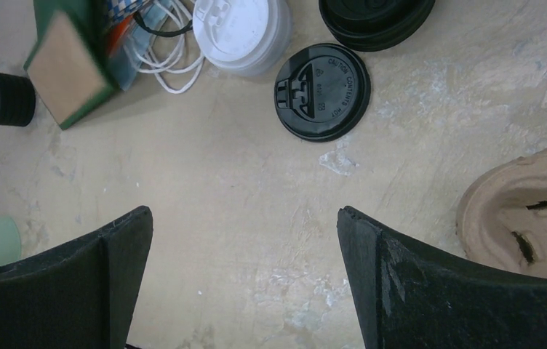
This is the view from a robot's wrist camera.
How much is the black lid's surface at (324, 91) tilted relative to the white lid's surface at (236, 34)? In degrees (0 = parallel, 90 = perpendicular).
7°
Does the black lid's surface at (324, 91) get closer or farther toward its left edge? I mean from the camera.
farther
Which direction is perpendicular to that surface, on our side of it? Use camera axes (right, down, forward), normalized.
(-0.44, 0.02, -0.90)
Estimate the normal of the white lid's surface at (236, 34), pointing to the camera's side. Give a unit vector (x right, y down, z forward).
(-0.36, 0.12, -0.92)
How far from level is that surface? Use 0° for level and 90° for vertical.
6°
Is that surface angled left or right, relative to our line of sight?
left
